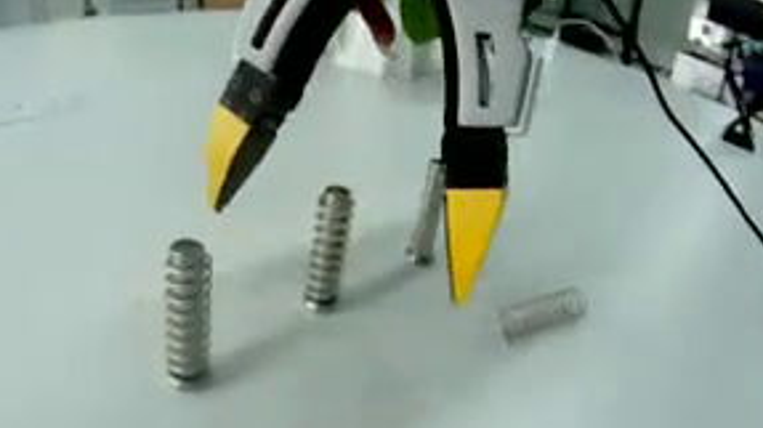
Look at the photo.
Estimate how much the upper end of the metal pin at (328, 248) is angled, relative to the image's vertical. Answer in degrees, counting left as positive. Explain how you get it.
Ends: upper (338, 186); lower (318, 310)
Result: -9
